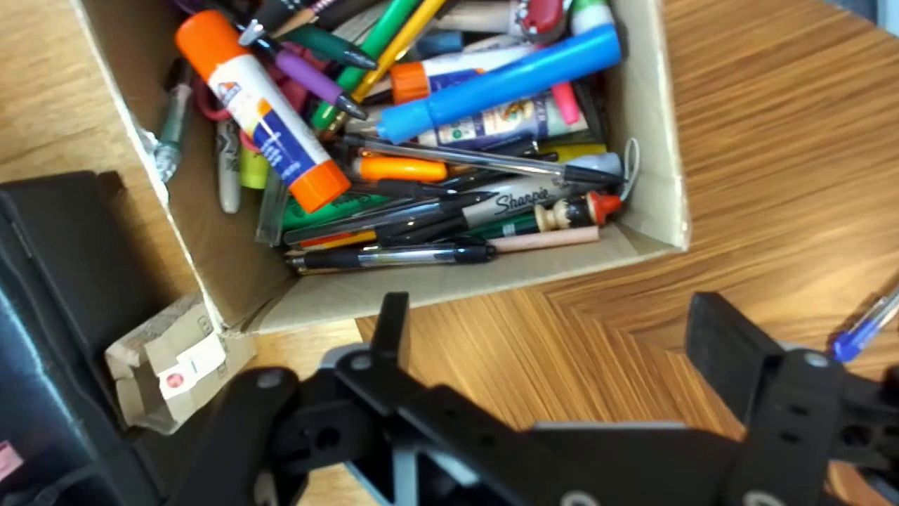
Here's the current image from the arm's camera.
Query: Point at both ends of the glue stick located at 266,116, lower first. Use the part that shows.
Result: 331,201 and 189,17
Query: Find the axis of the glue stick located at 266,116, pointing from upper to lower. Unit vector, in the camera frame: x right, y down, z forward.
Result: [0.60, 0.80, 0.11]
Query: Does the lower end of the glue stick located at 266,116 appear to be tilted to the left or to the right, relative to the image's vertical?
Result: right
